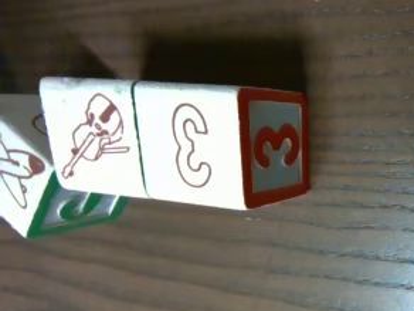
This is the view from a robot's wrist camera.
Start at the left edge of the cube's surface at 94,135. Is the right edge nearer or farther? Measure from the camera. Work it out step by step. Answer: Normal (right, down, forward): (-0.66, 0.10, -0.74)
Result: nearer
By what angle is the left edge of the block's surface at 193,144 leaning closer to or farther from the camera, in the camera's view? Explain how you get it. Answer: Normal (right, down, forward): (-0.66, 0.09, -0.74)
Result: 43° farther
